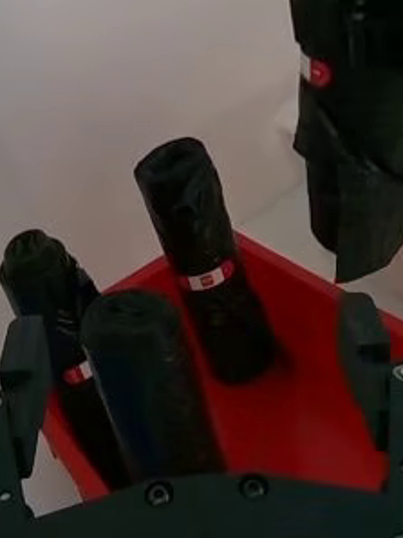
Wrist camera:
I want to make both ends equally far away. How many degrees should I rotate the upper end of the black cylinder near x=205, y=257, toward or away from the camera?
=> turn it 36 degrees away from the camera
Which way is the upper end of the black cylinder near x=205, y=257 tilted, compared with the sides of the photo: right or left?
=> left
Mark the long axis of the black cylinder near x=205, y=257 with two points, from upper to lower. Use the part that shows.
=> x=166, y=143 and x=248, y=380
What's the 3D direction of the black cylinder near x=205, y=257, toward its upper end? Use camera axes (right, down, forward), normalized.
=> [-0.27, -0.77, -0.58]
